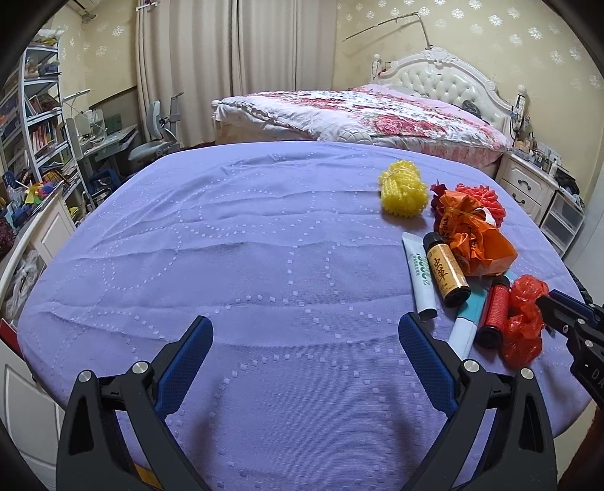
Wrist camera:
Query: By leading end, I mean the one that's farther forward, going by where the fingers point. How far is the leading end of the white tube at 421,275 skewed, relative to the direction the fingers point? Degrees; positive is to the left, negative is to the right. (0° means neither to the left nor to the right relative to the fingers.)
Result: -14
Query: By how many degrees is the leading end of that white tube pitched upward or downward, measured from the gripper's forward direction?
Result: up by 23 deg
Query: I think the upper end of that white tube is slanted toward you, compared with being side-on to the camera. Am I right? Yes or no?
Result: no
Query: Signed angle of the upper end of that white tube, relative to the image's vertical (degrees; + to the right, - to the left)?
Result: -12
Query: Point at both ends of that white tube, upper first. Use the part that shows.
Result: 409,230 and 429,320
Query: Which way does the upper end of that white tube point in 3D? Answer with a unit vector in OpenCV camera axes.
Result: [0.23, -0.58, 0.78]
